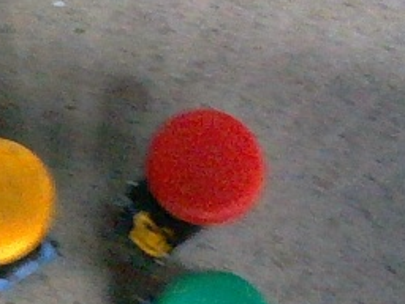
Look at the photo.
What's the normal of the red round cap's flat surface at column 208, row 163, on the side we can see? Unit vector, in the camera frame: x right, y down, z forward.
[0.23, -0.36, -0.91]

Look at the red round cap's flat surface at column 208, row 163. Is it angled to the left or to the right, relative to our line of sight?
To the right.

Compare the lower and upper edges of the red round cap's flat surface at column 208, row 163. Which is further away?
The upper edge.

